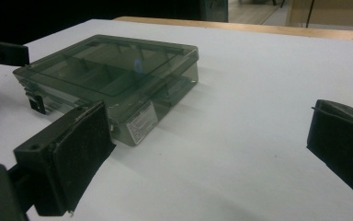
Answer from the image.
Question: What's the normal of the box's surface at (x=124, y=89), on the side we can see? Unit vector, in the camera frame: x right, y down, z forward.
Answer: (-0.15, -0.78, -0.61)

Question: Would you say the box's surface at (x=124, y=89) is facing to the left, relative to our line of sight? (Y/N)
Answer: Y

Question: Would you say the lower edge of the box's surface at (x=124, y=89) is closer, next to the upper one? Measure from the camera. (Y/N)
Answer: Y

